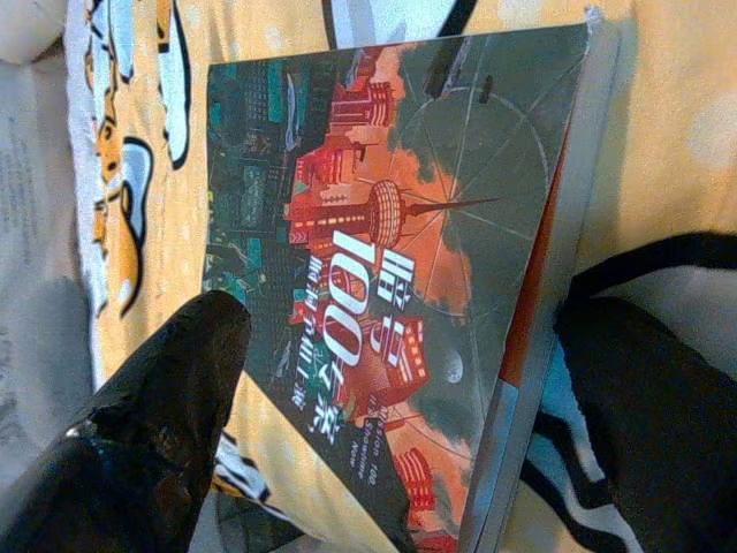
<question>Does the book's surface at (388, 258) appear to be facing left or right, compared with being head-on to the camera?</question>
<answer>Left.</answer>
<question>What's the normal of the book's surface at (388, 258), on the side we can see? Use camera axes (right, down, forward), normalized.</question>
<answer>[-0.80, 0.11, -0.59]</answer>
